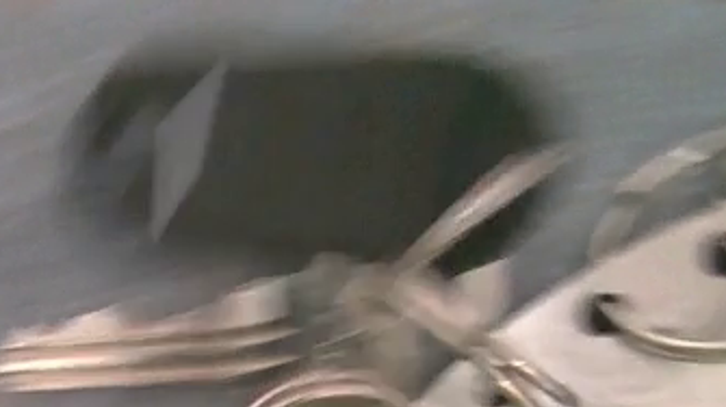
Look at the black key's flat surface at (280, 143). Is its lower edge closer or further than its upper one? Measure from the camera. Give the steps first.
Normal (right, down, forward): (0.12, -0.21, -0.97)
Result: Closer
